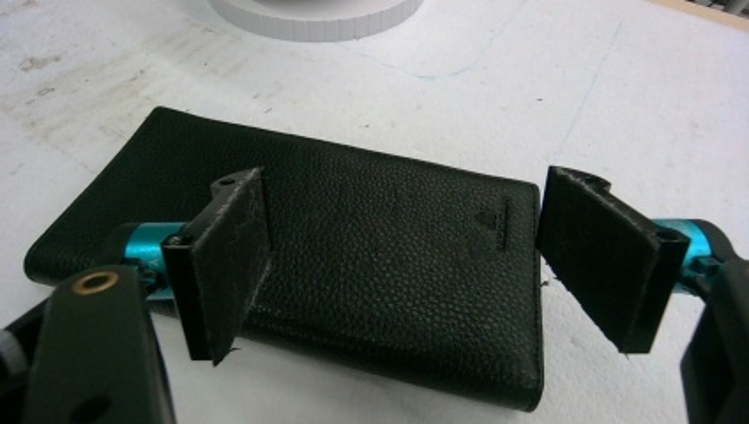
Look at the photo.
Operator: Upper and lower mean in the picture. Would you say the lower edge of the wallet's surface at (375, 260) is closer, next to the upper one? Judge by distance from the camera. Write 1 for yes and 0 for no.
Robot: 1
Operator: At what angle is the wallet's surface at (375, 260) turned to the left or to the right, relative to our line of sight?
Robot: 2 degrees right
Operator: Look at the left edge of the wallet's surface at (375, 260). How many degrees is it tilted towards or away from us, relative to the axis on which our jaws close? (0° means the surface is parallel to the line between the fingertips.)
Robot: 1 degree towards
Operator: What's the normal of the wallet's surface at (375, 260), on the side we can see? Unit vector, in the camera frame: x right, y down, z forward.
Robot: [0.04, -0.58, -0.82]
